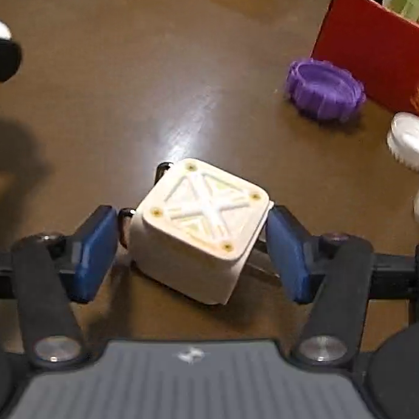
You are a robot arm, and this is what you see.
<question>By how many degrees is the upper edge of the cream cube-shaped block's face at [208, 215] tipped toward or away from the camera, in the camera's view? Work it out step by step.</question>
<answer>Normal (right, down, forward): [0.16, -0.64, -0.76]
Result: Away from the camera by 39 degrees</answer>
